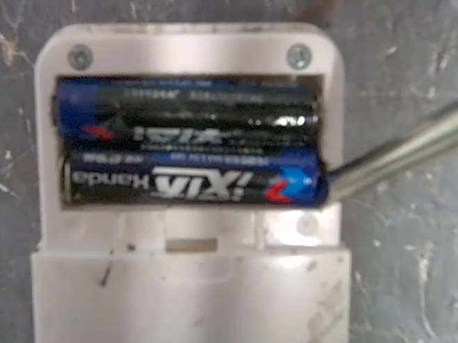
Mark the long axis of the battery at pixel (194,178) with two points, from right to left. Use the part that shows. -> (325,180) and (63,177)
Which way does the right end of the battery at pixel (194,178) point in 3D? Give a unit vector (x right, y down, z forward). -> [1.00, 0.01, 0.06]
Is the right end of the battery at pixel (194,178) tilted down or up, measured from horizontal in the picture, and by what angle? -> 1° down
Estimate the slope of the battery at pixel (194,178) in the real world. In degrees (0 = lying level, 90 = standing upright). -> 15°
